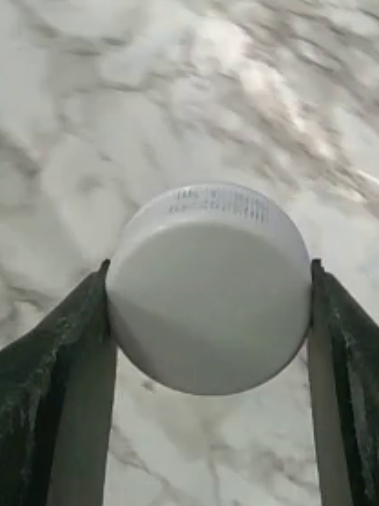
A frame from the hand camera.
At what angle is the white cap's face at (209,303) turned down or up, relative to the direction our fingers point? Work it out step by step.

Normal (right, down, forward): x=-0.04, y=0.47, z=-0.88
Fingers: x=0.04, y=-0.81, z=0.58
Result: 26° up

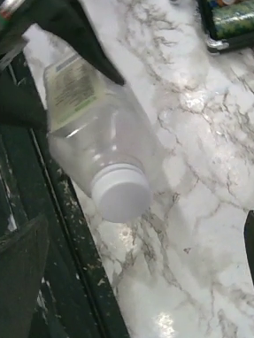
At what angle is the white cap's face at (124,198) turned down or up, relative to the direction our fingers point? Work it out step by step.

Normal (right, down, forward): x=0.29, y=0.51, z=-0.81
Fingers: x=0.06, y=-0.75, z=0.66
Result: 15° up

